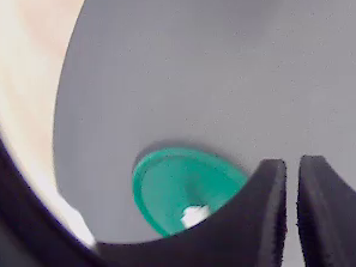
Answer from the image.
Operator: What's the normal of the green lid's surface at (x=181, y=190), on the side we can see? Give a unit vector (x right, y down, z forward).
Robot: (-0.31, 0.09, -0.94)
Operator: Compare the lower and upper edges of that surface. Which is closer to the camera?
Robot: the upper edge
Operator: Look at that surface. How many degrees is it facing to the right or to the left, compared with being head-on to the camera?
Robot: 19° to the left
